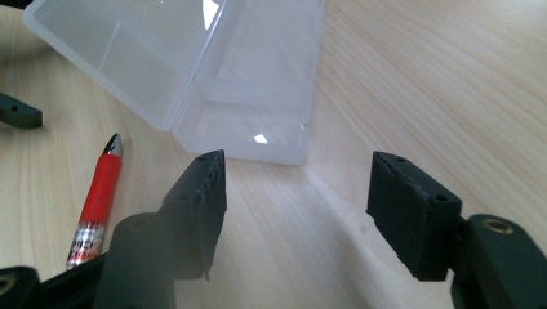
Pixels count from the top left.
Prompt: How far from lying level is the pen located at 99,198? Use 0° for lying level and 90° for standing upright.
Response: 0 degrees

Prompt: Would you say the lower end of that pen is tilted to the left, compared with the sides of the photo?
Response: Yep

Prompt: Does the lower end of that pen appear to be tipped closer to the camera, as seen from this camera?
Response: Yep

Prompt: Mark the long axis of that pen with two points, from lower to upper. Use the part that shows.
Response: 79,270 and 118,134

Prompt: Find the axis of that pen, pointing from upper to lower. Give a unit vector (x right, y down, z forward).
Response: (0.06, 0.85, -0.52)

